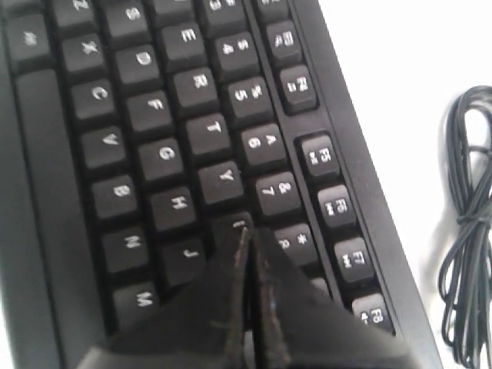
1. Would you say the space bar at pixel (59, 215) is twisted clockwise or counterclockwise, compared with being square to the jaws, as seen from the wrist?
Counterclockwise.
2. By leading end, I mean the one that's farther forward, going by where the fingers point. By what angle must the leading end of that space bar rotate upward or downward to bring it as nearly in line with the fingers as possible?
Turn it 59° downward.
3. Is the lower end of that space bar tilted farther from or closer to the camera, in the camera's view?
Closer to the camera.
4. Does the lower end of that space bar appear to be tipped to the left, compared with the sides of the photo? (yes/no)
No.
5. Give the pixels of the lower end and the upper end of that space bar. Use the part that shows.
(87, 363) and (32, 70)
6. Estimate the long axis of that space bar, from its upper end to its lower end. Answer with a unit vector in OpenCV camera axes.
[0.27, 0.95, -0.14]
